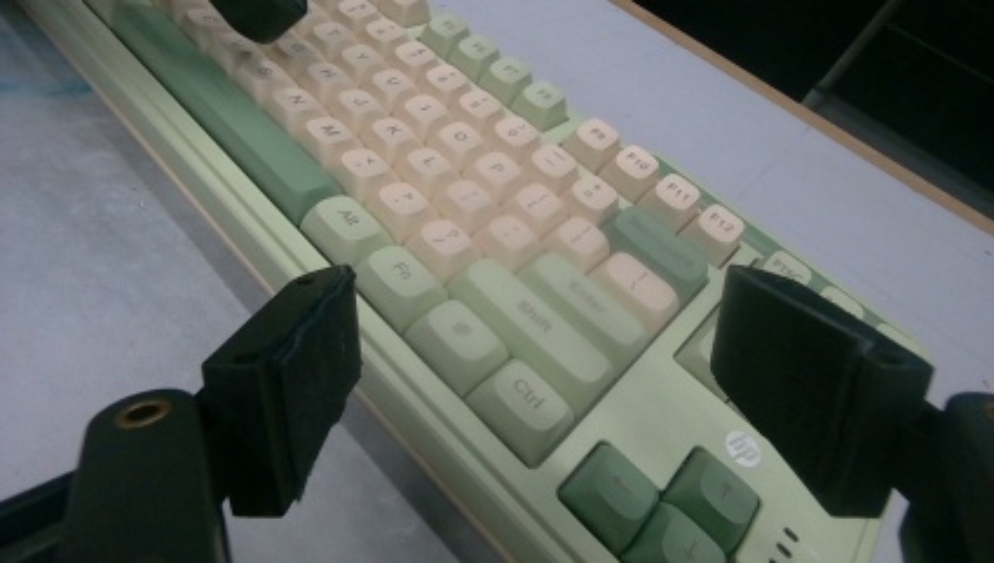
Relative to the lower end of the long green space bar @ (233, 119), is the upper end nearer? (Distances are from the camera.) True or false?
False.

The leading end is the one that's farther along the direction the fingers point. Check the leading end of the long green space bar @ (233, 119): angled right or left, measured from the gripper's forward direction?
Left.

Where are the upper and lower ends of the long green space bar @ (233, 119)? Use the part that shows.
(119, 2) and (321, 210)

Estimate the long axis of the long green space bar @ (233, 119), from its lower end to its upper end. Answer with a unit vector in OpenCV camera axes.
[-0.70, -0.65, 0.31]

